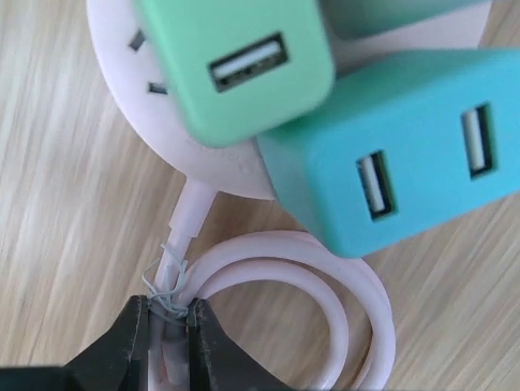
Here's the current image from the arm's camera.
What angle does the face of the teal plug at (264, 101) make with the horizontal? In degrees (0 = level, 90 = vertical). 7 deg.
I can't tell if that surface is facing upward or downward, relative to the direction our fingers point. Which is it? Up.
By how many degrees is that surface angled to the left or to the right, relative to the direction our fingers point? Right by 6 deg.
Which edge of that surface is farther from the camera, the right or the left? Right.
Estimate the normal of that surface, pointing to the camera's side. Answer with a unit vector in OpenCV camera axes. x=0.27, y=0.32, z=-0.91
